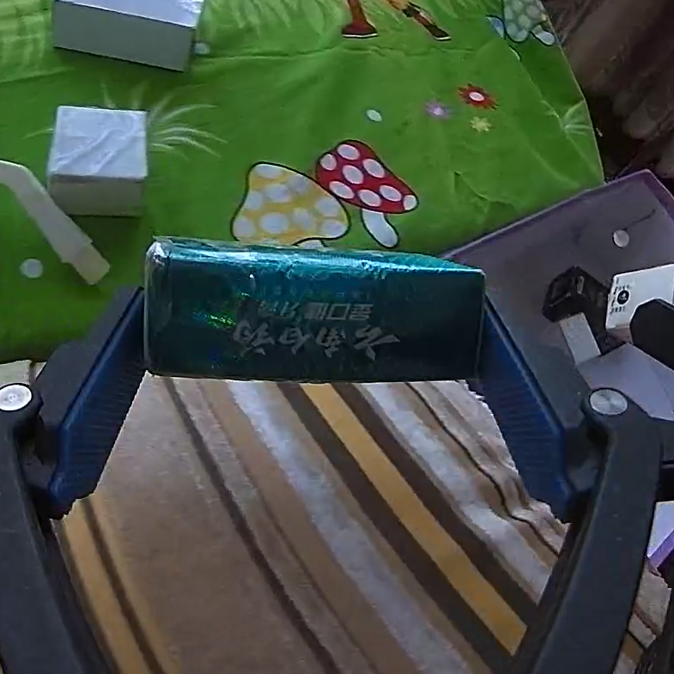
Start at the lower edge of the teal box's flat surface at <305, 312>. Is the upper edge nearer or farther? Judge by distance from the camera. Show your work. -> Normal (right, down, forward): x=0.18, y=0.25, z=-0.95
Result: nearer
